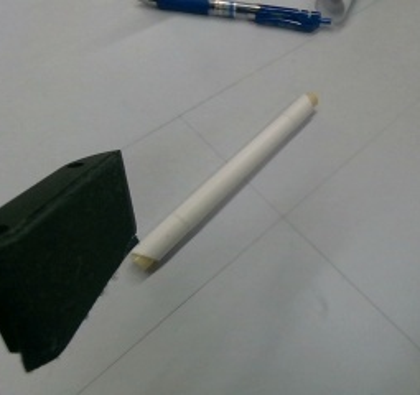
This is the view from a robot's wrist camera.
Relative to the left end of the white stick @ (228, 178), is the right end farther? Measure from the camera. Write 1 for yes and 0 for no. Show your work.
Ends: right (316, 96); left (136, 265)
Axis, left to right (right, down, forward): [0.68, -0.66, 0.32]
Result: 1

